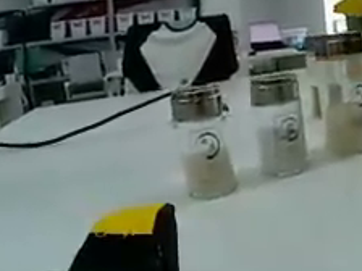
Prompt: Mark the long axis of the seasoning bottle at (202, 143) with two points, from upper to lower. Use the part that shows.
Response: (193, 87) and (215, 197)

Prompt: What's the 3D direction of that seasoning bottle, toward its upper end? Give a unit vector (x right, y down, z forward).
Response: [-0.18, -0.97, -0.16]

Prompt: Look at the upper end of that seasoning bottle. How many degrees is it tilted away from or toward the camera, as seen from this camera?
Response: toward by 12°

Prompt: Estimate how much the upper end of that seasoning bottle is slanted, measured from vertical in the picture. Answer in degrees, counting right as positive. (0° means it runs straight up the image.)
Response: -12

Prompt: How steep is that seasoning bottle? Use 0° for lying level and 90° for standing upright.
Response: 86°

